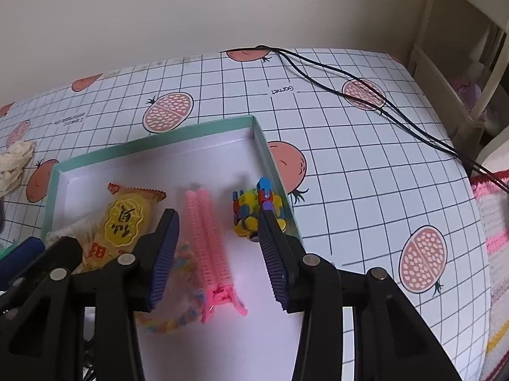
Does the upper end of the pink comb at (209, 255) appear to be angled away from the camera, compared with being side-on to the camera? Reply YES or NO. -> YES
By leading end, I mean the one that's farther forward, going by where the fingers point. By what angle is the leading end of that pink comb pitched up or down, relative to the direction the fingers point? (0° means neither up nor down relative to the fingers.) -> 35° up
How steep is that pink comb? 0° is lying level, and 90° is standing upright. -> 3°
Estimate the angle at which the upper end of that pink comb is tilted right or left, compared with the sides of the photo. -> 15° left
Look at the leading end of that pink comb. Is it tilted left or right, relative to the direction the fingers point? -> left
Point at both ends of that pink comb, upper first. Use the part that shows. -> (193, 189) and (227, 319)
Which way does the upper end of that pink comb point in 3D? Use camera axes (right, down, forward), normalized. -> [-0.33, -0.83, 0.45]
